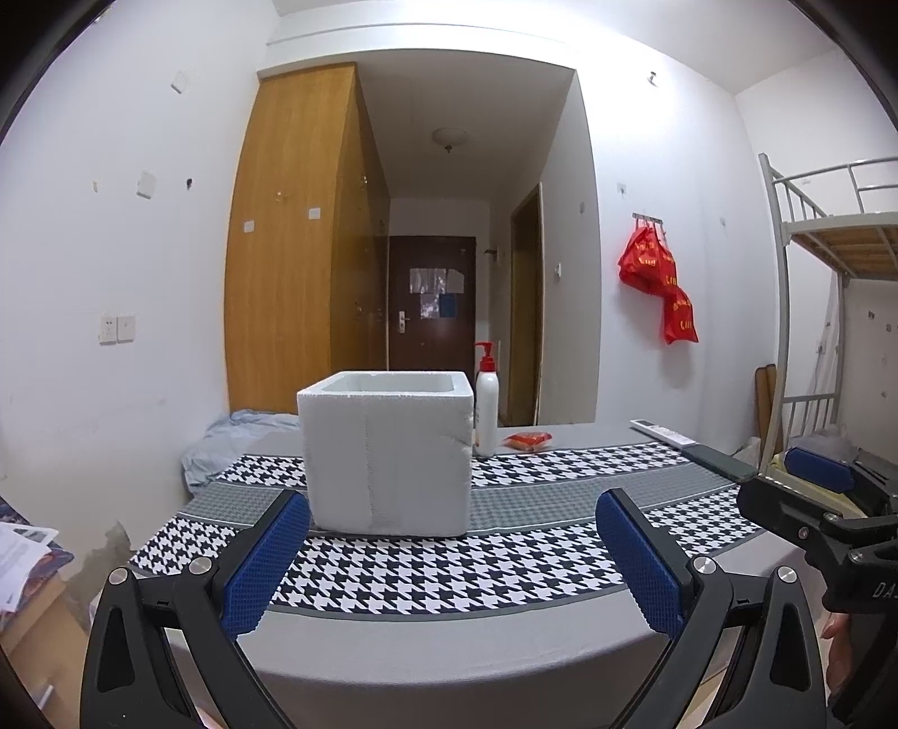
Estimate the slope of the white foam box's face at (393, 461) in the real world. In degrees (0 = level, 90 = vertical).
90 degrees
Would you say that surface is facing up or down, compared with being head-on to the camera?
down
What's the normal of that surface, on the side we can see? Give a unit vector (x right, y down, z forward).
x=0.03, y=0.11, z=-0.99
